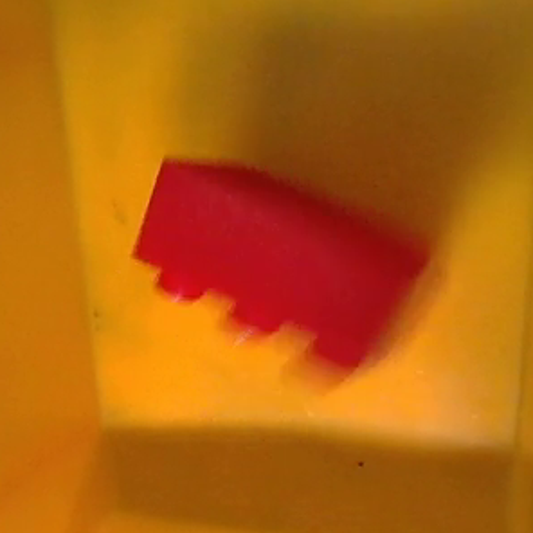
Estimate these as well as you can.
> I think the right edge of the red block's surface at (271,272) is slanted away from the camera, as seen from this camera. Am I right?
No.
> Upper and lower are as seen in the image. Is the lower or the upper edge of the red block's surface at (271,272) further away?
The lower edge.
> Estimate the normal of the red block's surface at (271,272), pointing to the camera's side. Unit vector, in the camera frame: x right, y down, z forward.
[-0.25, 0.17, -0.95]
